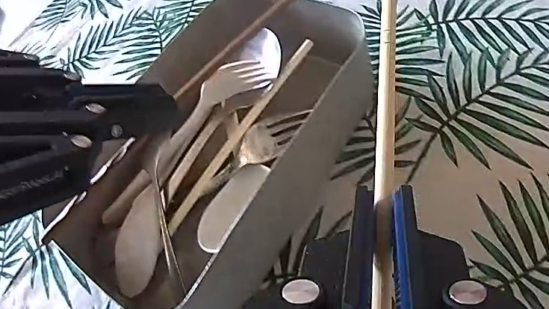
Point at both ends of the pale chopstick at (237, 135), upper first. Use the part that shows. (311, 41) and (167, 232)
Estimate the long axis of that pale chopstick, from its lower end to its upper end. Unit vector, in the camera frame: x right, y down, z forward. (0.59, -0.80, 0.15)
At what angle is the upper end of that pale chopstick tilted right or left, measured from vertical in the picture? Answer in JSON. {"direction": "right", "degrees": 37}
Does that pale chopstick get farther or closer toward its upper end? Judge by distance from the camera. Farther
